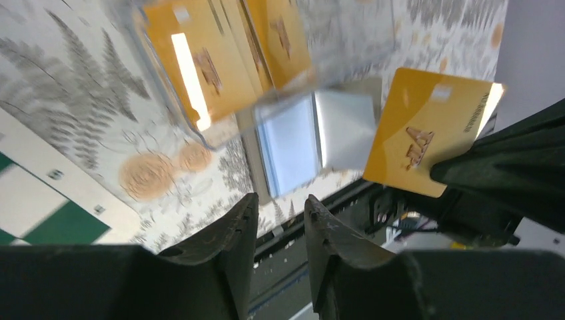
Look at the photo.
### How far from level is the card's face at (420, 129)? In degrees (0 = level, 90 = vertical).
56°

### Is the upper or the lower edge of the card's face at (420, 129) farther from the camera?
Lower

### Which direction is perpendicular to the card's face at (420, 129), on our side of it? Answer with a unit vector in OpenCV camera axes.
x=-0.33, y=0.52, z=-0.78

